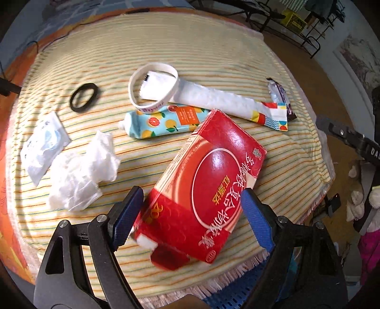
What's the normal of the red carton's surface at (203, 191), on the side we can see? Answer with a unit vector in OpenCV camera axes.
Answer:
(0.25, -0.25, -0.94)
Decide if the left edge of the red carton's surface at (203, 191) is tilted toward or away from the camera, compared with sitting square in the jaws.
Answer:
Toward the camera.
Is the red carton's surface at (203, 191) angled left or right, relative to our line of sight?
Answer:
Right.
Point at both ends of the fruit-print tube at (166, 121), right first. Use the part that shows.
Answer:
(209, 114) and (123, 130)
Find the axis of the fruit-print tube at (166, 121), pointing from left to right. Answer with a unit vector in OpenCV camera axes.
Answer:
(0.88, -0.25, 0.41)
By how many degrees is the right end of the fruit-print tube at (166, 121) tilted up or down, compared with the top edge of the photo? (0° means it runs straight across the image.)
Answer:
Up by 11°.
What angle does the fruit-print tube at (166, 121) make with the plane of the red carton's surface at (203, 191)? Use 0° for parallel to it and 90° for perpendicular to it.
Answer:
6°.
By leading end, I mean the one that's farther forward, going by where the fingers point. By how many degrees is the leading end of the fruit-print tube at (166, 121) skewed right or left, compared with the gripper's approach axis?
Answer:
Right by 63°.
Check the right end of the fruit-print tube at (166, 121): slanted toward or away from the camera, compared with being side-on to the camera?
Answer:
Away from the camera.
